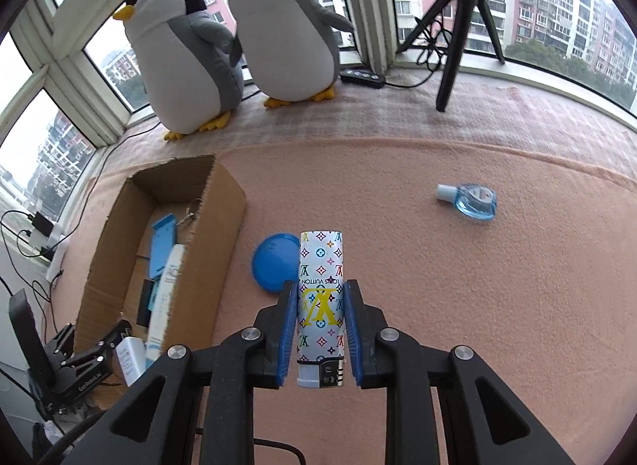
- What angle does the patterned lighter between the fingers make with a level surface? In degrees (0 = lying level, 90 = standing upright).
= 6°.
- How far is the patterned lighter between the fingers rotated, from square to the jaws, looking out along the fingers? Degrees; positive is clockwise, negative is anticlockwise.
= -2
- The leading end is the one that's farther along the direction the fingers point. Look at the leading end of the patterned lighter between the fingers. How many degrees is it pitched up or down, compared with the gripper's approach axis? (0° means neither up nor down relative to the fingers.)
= 52° up.
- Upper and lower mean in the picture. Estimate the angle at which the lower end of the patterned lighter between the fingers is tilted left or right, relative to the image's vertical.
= 2° right.
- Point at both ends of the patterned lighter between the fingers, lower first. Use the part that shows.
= (322, 387) and (318, 231)
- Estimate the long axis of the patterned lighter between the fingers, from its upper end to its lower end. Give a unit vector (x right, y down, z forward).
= (0.03, 0.93, -0.36)
